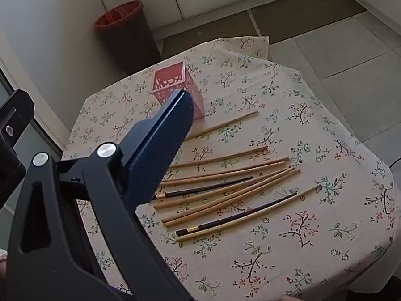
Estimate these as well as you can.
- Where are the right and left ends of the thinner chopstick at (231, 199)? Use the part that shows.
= (297, 168) and (162, 223)
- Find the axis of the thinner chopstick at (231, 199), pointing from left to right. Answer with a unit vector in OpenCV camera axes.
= (0.90, -0.40, -0.19)
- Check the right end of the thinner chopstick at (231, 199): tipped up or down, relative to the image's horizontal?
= up
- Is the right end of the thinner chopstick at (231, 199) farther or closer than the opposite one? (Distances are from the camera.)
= closer
